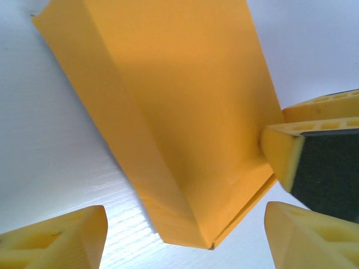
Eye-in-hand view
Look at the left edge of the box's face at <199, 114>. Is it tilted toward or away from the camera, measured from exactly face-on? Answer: toward
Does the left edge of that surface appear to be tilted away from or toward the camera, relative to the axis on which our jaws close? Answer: toward
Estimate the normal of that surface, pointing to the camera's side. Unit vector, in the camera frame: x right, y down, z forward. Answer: (0.55, -0.01, -0.84)
